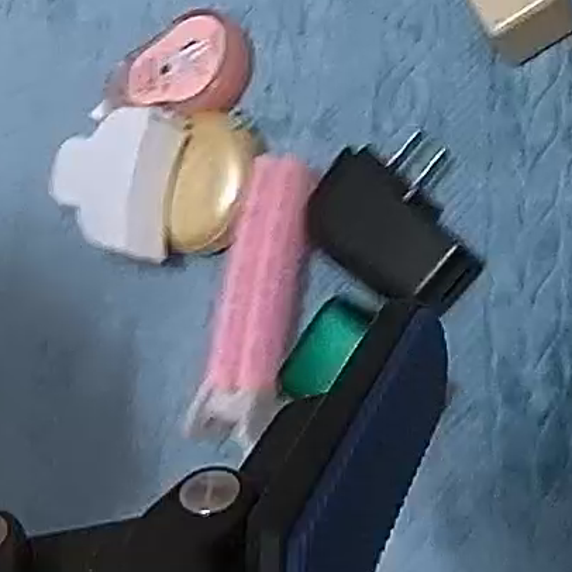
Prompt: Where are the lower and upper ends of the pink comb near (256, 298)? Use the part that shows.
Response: (232, 444) and (287, 153)

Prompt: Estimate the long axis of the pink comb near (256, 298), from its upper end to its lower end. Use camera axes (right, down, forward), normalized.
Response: [-0.21, 0.97, -0.12]

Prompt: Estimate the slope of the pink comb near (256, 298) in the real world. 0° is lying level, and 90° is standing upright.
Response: 0°

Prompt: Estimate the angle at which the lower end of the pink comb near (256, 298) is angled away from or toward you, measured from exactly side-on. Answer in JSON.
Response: {"direction": "toward", "degrees": 6}

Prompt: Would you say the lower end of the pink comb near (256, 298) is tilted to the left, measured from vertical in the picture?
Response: yes

